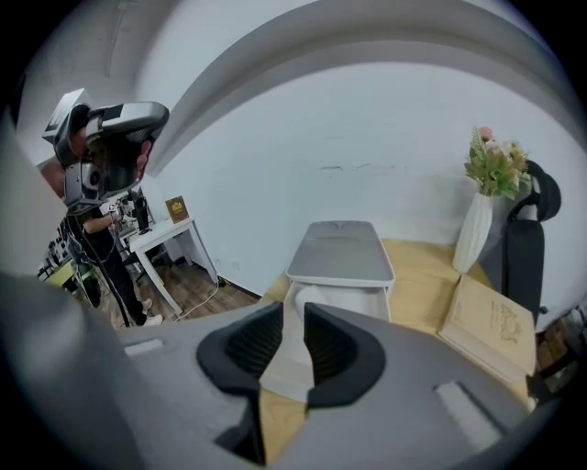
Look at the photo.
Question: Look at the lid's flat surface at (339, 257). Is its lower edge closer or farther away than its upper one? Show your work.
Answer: Normal (right, down, forward): x=-0.14, y=-0.88, z=-0.45
Result: Closer

